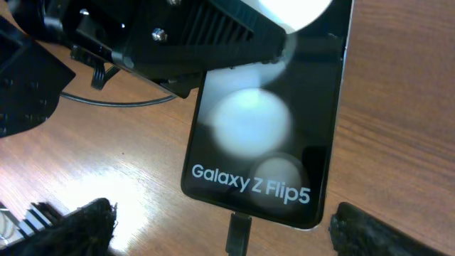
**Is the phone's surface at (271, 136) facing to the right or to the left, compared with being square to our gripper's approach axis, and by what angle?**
22° left

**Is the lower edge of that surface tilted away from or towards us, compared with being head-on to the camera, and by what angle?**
7° towards

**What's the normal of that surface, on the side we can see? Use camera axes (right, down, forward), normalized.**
[-0.32, -0.15, -0.94]

